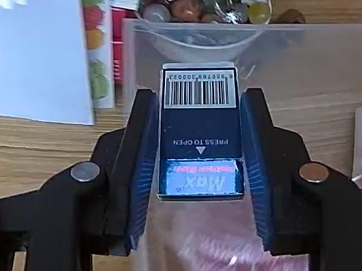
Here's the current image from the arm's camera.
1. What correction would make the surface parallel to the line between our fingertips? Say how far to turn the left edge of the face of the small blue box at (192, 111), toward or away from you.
turn it toward me by 7°
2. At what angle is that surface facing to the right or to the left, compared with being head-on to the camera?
left by 9°
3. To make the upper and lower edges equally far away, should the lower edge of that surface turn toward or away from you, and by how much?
turn it away from me by 35°
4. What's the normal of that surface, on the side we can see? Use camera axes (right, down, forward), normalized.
(-0.15, -0.51, -0.85)
